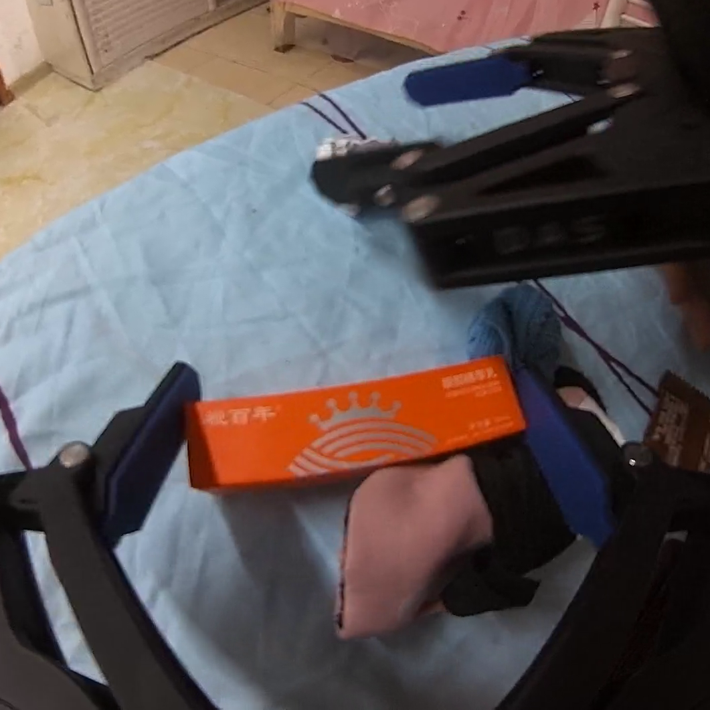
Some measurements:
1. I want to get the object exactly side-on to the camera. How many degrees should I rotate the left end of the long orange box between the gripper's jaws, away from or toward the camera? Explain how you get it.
Ends: left [185, 450]; right [517, 388]
Axis, right to left (right, down, forward): x=-0.98, y=0.17, z=-0.12
Result: turn it 6 degrees away from the camera
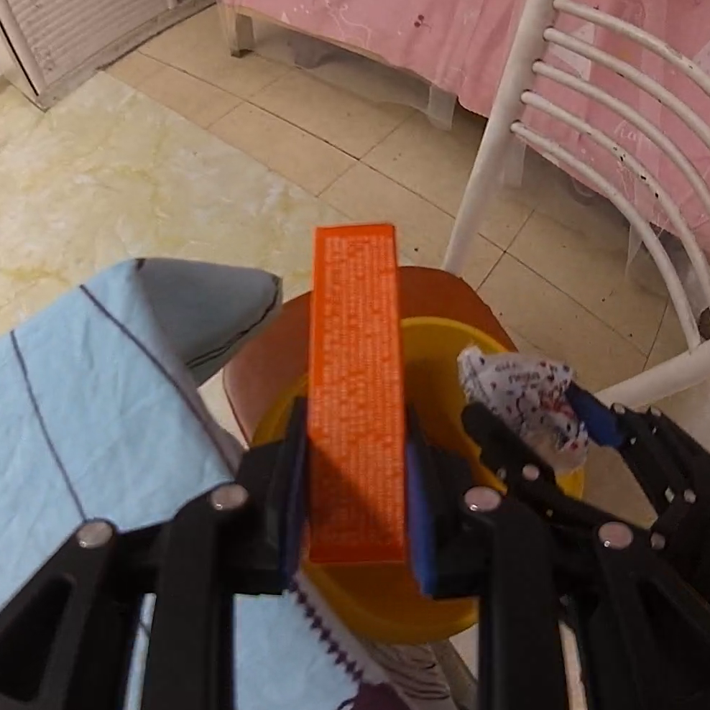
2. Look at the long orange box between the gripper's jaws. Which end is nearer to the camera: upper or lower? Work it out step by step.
Ends: upper [357, 224]; lower [357, 563]
Axis, lower to upper (right, down, forward): x=0.00, y=-0.96, z=0.28
Result: lower
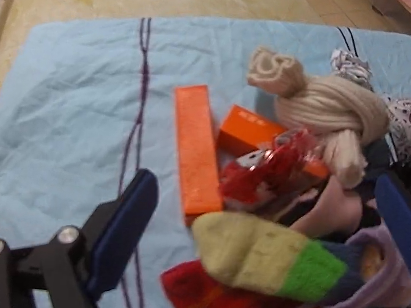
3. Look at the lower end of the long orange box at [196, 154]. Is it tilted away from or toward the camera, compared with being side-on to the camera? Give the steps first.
Ends: lower [206, 222]; upper [189, 86]
Axis, upper to lower (right, down, forward): x=0.12, y=0.89, z=-0.44
Result: toward
